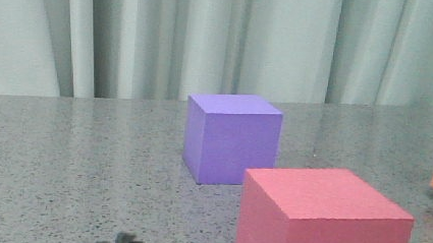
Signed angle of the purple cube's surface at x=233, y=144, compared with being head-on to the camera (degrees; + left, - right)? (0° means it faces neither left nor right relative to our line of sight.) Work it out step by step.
Normal (right, down, forward): [0.23, 0.32, -0.92]
Result: -16
